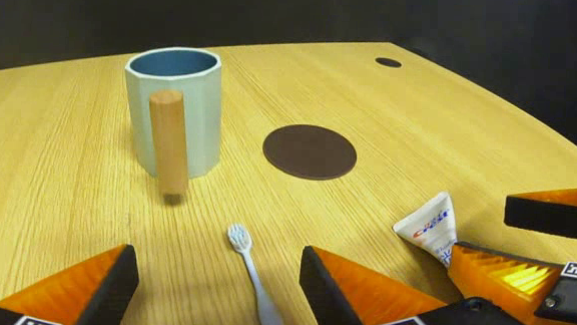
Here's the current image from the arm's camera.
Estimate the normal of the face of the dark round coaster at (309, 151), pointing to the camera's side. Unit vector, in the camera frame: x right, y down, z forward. (0.15, -0.73, -0.67)
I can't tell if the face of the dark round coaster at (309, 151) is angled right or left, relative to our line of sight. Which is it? Right
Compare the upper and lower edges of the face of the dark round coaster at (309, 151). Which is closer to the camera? The lower edge
